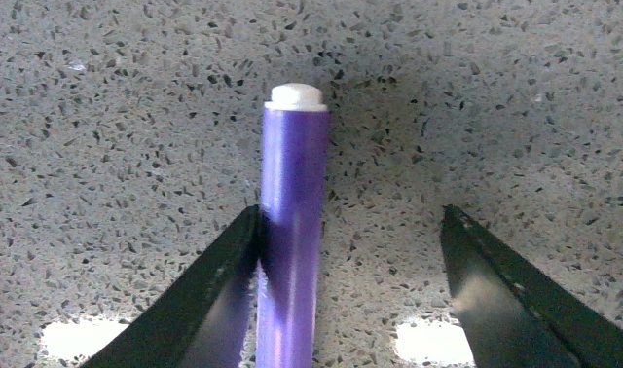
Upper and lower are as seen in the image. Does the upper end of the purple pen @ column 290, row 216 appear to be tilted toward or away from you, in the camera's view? Toward
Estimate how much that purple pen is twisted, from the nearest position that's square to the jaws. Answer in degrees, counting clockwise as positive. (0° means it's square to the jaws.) 0
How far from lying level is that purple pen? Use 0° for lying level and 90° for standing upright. 2°
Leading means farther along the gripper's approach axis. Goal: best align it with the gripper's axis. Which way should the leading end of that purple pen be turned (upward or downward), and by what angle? Turn it 69° down
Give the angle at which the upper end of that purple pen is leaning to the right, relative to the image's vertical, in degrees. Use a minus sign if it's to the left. 1
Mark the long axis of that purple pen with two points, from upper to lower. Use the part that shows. column 292, row 83 and column 288, row 367
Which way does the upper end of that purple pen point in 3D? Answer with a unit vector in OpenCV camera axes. x=0.02, y=-0.96, z=-0.26
